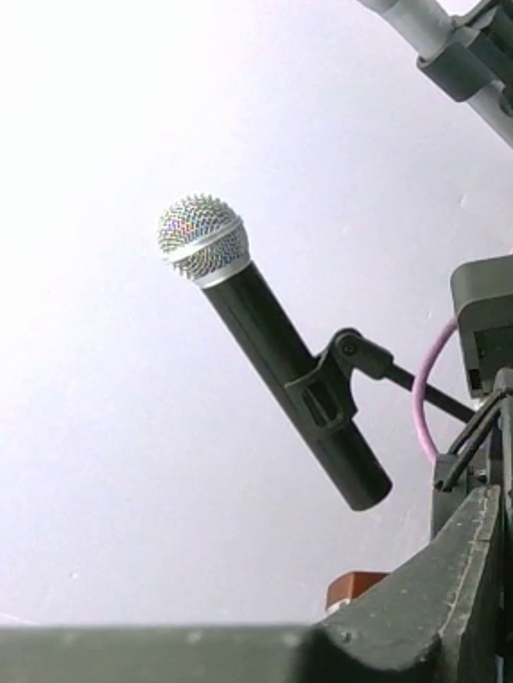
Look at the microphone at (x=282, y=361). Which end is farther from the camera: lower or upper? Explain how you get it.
Ends: upper (x=178, y=201); lower (x=375, y=504)
Axis, lower to upper (right, down, forward): [-0.51, -0.83, -0.22]
Result: lower
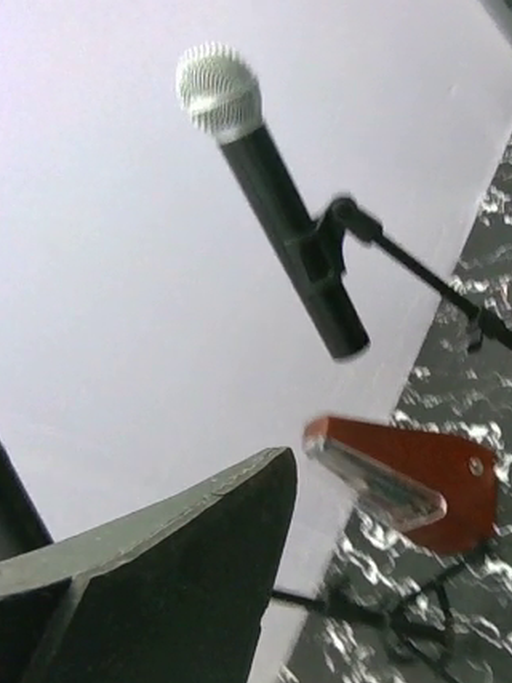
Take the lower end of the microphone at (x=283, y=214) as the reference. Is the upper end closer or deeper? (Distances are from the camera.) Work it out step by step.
Ends: upper (x=194, y=48); lower (x=358, y=353)
Axis, lower to upper (right, down, forward): [-0.48, -0.78, -0.40]
Result: closer
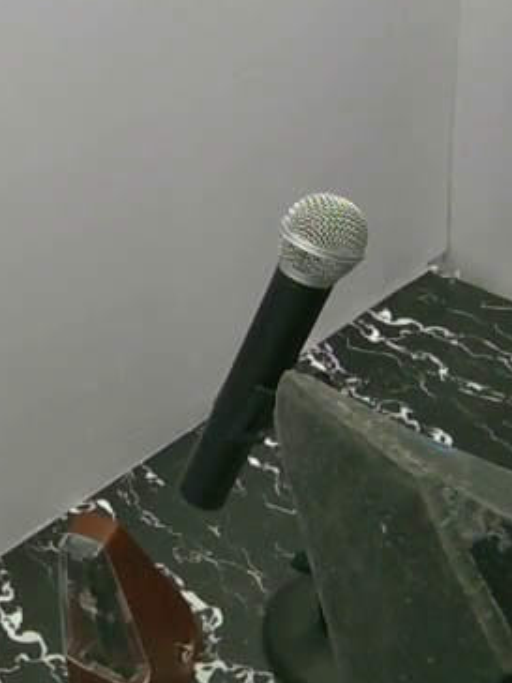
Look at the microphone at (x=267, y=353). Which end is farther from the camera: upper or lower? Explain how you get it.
Ends: upper (x=341, y=197); lower (x=194, y=505)
Axis, lower to upper (right, down, forward): [0.37, -0.82, -0.44]
Result: lower
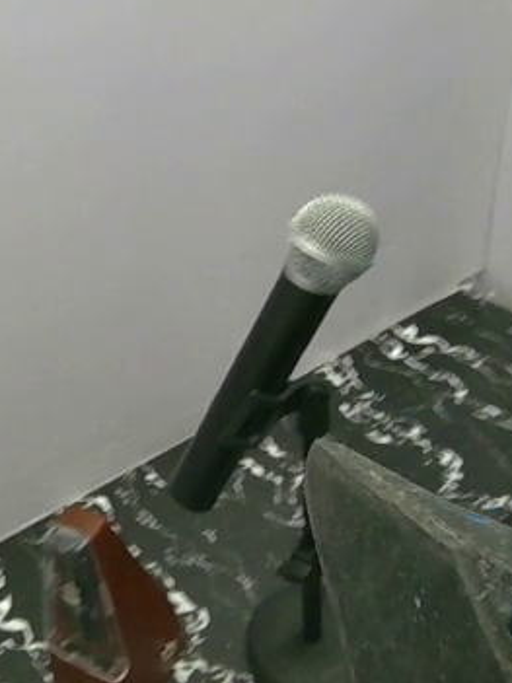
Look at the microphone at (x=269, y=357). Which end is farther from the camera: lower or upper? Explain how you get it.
Ends: upper (x=356, y=199); lower (x=185, y=507)
Axis, lower to upper (right, down, forward): [0.41, -0.79, -0.45]
Result: lower
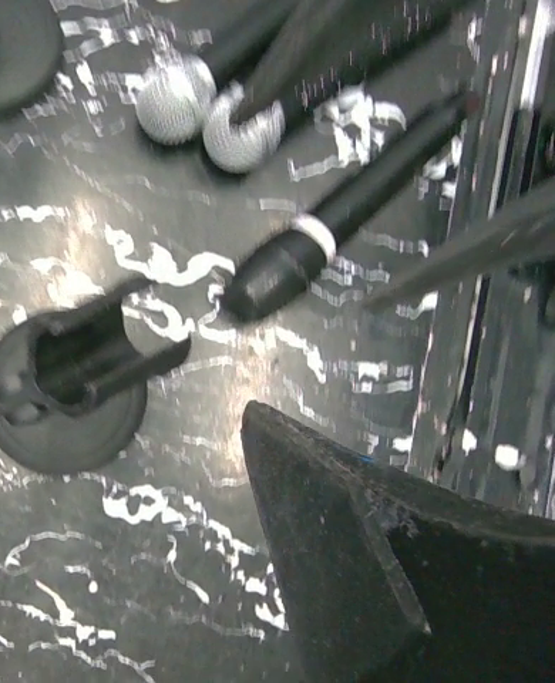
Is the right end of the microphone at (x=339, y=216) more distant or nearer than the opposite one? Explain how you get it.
Ends: right (x=475, y=94); left (x=230, y=314)
Axis, left to right (right, down, forward): [0.65, -0.64, 0.42]
Result: more distant
